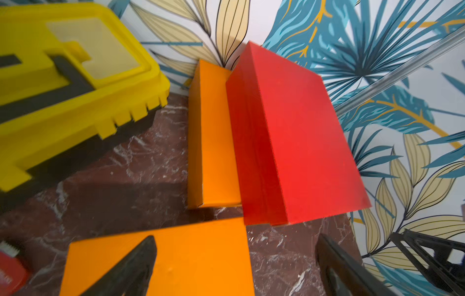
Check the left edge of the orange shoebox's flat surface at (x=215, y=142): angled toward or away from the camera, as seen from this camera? Toward the camera.
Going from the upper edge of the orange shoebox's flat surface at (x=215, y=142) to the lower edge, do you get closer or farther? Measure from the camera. Closer.
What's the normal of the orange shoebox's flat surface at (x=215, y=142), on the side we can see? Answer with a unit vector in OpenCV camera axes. (0.48, -0.39, -0.78)
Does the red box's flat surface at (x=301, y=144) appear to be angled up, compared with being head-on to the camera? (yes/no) Yes.
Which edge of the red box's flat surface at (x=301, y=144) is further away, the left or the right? The right edge.
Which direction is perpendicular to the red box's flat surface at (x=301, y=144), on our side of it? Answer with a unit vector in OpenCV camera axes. (0.47, -0.38, -0.80)
